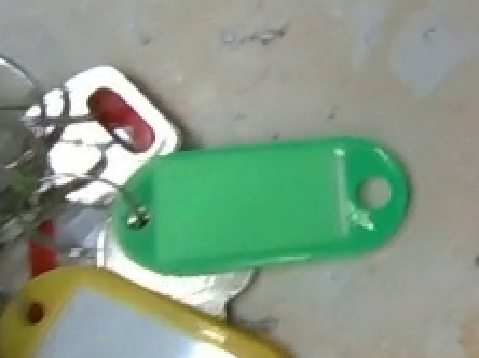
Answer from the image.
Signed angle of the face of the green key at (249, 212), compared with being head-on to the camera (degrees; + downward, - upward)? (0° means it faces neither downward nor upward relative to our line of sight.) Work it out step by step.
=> Normal (right, down, forward): x=-0.27, y=-0.15, z=-0.95
Result: -7
